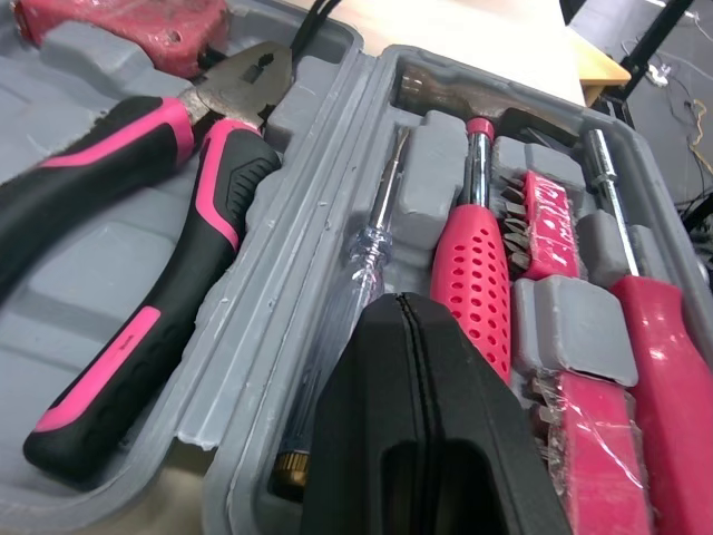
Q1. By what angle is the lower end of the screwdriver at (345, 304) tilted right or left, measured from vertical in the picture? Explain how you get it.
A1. Ends: lower (271, 492); upper (414, 130)
Result: left by 22 degrees

